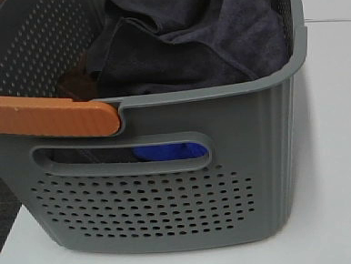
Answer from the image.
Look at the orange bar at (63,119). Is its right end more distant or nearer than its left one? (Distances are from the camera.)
Nearer
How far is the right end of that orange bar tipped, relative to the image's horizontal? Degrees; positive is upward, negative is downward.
-4
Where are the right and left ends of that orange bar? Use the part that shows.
(121,123) and (0,114)
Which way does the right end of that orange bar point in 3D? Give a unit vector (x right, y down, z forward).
x=0.97, y=0.06, z=-0.22
